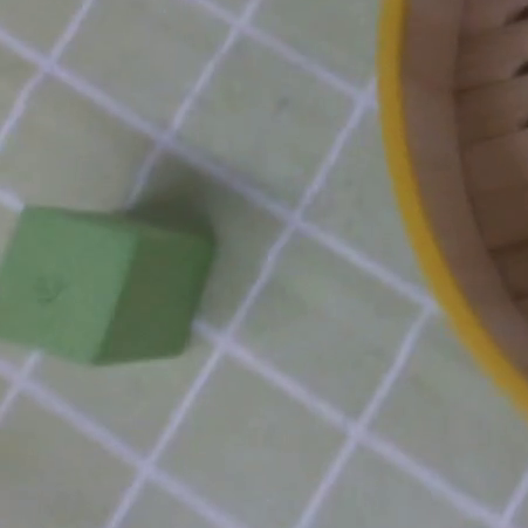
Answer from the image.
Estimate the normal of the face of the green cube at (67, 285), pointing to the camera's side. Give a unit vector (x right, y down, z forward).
(-0.50, -0.07, -0.86)
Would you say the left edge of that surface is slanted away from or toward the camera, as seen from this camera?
away from the camera
